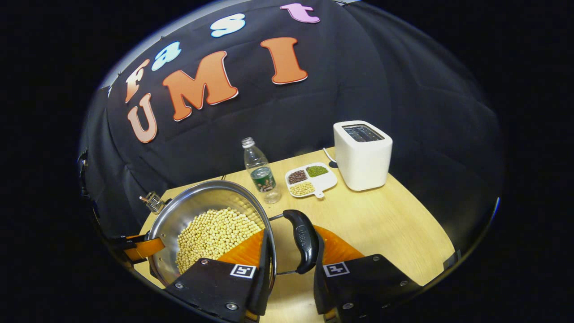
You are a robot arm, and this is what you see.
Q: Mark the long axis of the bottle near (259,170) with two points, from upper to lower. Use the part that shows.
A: (246,138) and (274,202)
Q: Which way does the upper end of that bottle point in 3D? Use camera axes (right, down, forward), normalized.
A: [-0.27, -0.90, -0.35]
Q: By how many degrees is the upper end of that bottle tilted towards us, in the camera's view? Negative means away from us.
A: 22
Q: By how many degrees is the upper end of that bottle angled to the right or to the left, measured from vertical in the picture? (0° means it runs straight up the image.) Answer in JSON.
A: {"direction": "left", "degrees": 24}
